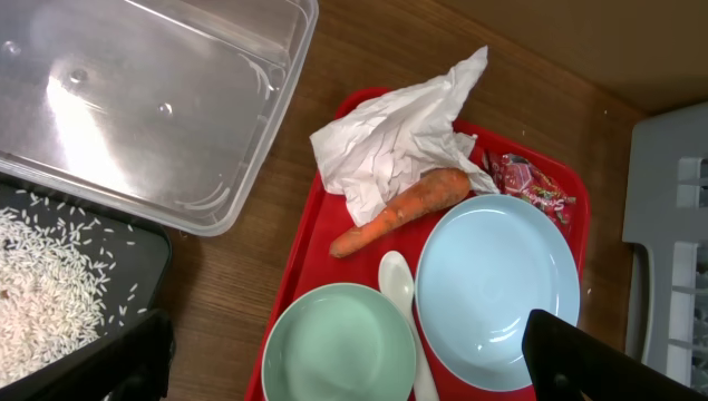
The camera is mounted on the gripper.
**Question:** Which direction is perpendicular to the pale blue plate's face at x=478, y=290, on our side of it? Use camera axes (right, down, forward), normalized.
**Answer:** x=0.28, y=-0.14, z=-0.95

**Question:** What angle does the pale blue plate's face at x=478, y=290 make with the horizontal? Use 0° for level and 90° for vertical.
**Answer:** 2 degrees.

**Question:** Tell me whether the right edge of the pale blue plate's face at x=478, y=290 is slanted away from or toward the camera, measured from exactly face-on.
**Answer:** Away.

